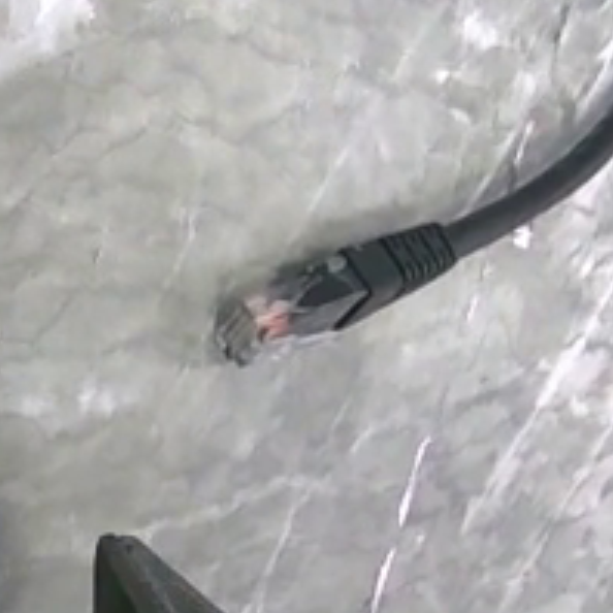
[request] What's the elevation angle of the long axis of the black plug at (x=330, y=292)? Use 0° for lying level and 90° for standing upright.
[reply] 11 deg
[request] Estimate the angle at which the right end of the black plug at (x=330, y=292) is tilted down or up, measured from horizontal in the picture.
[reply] 21 deg up
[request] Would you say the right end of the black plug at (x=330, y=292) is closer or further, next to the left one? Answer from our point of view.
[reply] further
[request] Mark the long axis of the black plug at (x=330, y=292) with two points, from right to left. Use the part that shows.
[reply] (x=452, y=246) and (x=215, y=336)
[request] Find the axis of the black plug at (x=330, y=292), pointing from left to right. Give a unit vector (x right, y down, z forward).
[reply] x=0.79, y=-0.30, z=0.53
